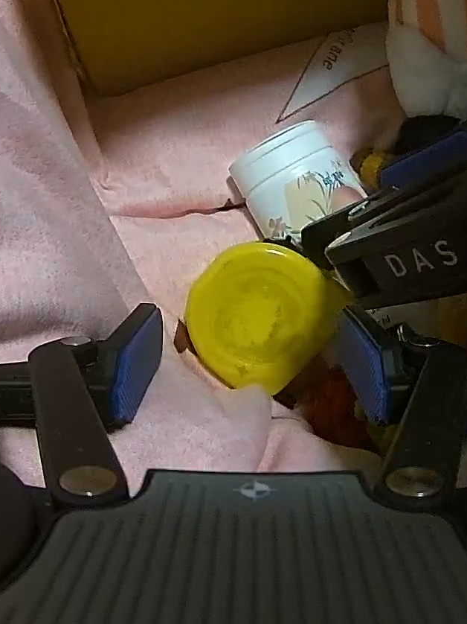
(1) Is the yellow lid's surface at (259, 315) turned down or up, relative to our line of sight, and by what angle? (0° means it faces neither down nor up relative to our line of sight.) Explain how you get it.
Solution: Normal (right, down, forward): x=-0.14, y=0.15, z=-0.98
Result: 9 degrees down
